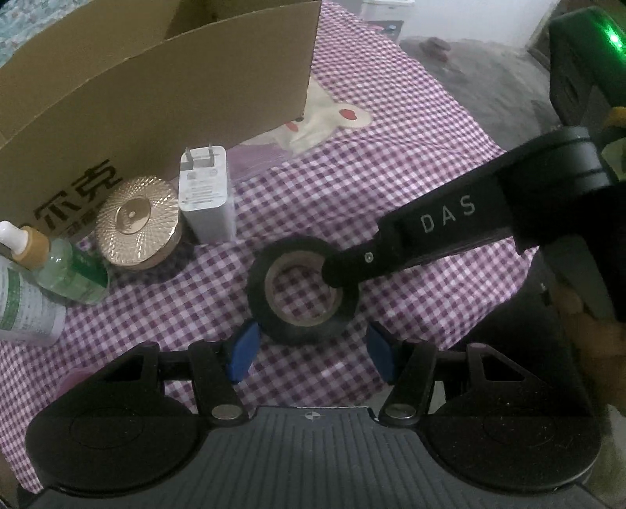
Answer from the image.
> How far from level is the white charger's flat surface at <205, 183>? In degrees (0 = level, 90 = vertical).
1°
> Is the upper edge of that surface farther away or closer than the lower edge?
Farther away
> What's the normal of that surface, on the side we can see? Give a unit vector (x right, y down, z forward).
x=0.13, y=-0.34, z=-0.93
